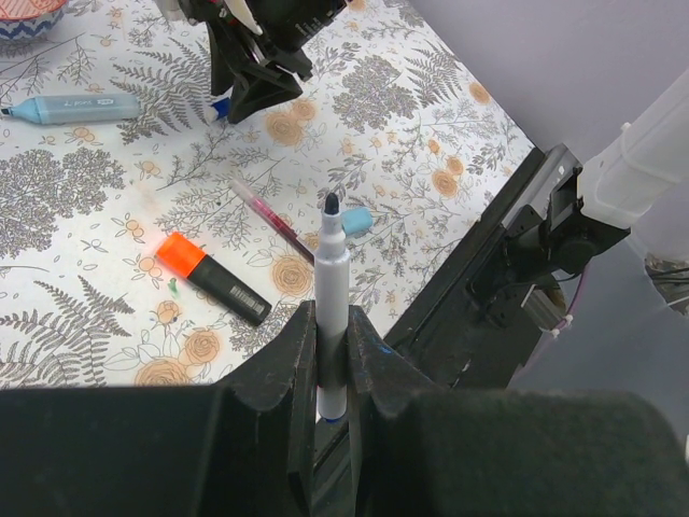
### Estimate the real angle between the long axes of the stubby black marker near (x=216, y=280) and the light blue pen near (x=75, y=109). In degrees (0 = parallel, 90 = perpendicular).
54 degrees.

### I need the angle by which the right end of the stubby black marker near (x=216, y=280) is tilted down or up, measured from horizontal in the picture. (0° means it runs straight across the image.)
36 degrees down.

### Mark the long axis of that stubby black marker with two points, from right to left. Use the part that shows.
(x=266, y=317) and (x=164, y=242)

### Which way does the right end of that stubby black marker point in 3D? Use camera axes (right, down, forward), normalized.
[0.77, 0.61, 0.20]

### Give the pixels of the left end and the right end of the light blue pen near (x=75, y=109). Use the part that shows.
(x=0, y=111) and (x=139, y=107)

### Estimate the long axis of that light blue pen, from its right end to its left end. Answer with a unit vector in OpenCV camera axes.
[-0.81, 0.22, -0.54]

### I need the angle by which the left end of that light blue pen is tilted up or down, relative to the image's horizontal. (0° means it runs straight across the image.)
2 degrees down.

